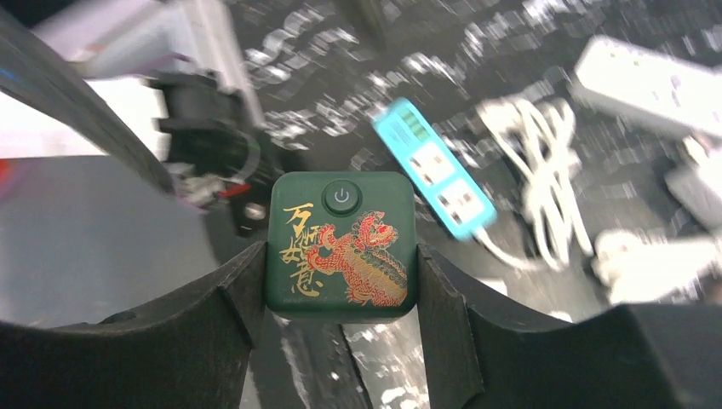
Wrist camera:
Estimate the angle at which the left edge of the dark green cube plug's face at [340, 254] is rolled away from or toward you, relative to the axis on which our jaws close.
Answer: 1 degree away
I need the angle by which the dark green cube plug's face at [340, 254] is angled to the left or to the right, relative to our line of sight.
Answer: 4 degrees left
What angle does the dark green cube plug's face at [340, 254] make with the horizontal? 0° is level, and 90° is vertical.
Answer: 17 degrees
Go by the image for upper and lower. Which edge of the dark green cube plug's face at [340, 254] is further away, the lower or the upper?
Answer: upper
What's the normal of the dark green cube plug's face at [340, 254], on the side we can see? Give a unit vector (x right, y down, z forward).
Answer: [-0.01, -0.33, -0.95]
